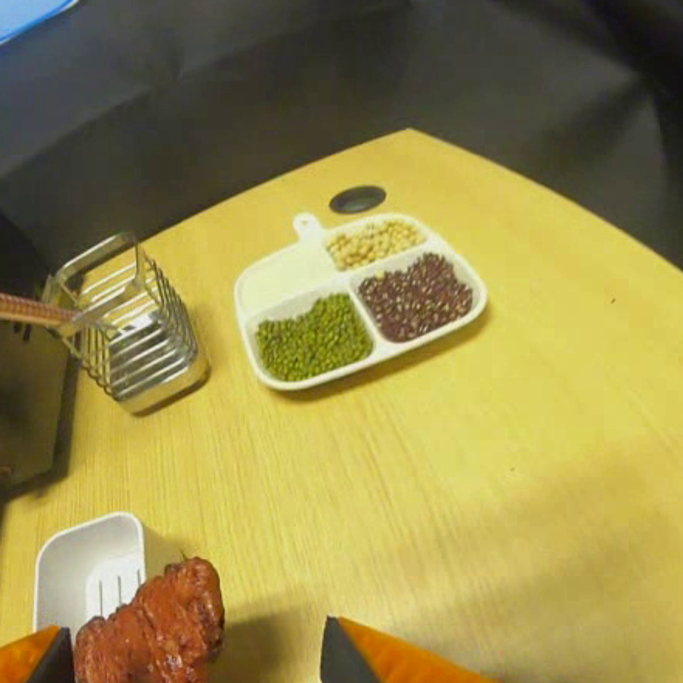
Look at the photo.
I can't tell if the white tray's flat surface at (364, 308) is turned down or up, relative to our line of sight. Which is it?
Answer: up
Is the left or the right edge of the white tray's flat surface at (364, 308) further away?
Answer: the left edge
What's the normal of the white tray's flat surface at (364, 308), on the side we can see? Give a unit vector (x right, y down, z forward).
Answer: [-0.27, -0.65, -0.71]
